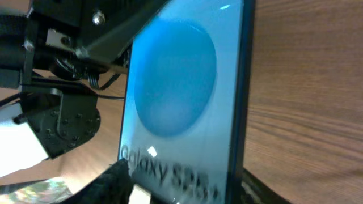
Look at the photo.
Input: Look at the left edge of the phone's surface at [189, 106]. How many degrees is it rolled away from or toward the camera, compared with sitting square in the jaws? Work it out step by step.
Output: Normal (right, down, forward): [-0.68, -0.13, -0.72]
Line between the fingertips: [1.00, 0.01, 0.00]
Result: 43° away
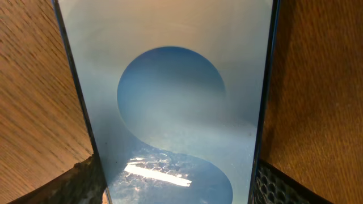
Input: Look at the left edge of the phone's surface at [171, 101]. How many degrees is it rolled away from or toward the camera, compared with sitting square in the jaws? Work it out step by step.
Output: Normal (right, down, forward): [-0.02, 0.35, -0.94]
Line between the fingertips: [1.00, 0.01, 0.00]
Result: 1° away
